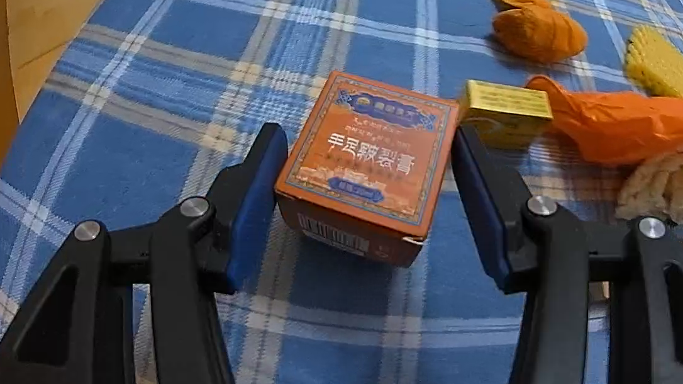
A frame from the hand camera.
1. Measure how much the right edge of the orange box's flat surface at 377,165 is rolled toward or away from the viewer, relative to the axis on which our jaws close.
Away by 3 degrees
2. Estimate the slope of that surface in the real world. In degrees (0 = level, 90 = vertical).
6 degrees
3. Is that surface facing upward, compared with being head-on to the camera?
Yes
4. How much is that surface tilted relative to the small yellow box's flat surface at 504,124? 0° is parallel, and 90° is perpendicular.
82 degrees
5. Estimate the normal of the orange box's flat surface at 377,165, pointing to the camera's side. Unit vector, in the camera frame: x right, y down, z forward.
[0.00, -0.36, -0.93]
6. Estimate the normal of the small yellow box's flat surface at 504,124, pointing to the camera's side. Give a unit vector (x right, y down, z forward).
[-0.12, 0.87, -0.49]
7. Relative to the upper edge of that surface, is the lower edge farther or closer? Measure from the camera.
Farther
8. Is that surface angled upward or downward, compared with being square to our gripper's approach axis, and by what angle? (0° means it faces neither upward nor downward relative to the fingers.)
Down by 22 degrees
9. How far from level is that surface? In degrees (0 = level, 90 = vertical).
83 degrees
